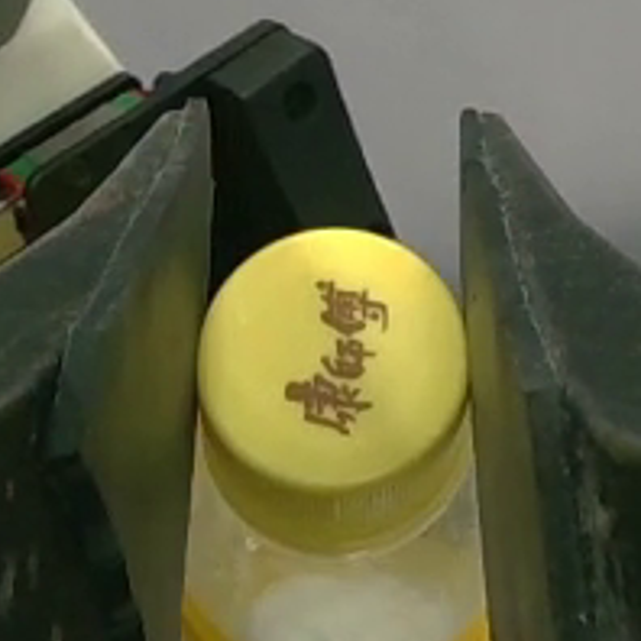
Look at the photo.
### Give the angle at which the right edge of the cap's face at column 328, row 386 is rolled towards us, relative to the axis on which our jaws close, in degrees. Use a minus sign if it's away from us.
-1

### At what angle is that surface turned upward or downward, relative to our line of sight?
up by 20 degrees

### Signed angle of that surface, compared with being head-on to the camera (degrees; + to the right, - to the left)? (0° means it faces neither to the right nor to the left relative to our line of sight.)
-2

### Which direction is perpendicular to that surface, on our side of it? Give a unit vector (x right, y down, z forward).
x=-0.05, y=-0.39, z=-0.92

